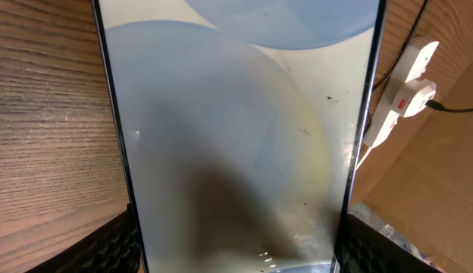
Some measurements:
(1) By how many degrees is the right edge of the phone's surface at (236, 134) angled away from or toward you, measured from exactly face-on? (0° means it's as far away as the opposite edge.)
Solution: 1 degree toward.
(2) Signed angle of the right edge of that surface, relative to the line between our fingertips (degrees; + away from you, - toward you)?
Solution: 0
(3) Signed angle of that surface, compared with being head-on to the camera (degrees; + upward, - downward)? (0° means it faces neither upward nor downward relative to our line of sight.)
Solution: -20
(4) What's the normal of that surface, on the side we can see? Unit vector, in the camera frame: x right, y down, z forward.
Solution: [-0.02, 0.35, -0.94]
